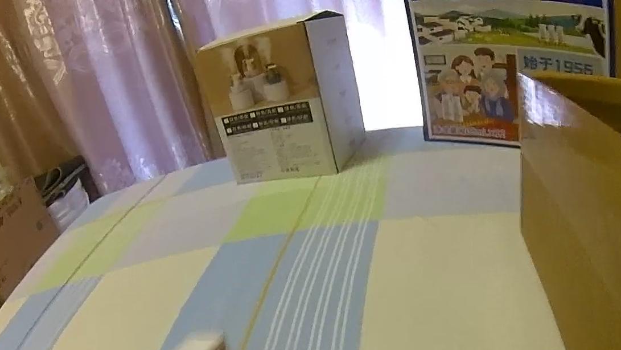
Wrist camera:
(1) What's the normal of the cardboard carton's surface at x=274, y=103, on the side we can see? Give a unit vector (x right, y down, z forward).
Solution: x=-0.34, y=0.39, z=-0.85
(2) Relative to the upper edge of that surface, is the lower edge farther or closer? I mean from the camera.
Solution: farther
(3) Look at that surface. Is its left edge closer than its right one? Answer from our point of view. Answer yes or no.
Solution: no
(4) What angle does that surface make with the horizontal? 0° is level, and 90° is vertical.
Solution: 89 degrees
